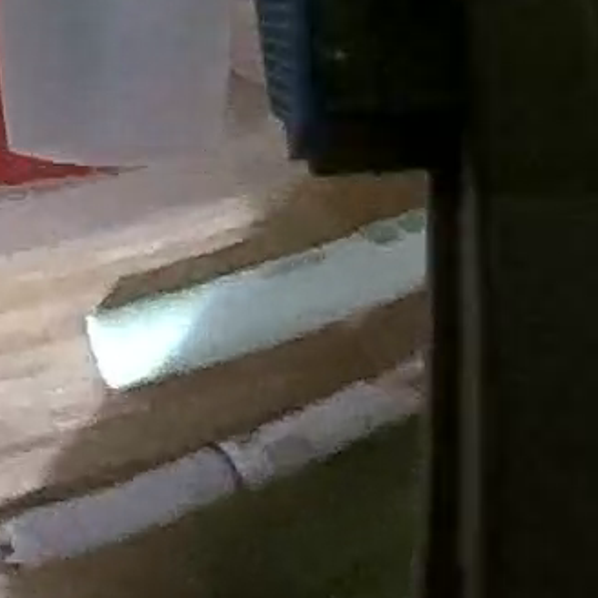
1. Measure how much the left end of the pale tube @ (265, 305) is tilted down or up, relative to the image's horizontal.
down by 18 deg
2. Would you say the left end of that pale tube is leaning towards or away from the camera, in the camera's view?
towards
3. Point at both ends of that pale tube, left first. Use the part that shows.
(90, 355) and (435, 241)
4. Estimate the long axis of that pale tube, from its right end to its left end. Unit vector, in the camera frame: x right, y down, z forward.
[-0.90, 0.33, -0.28]
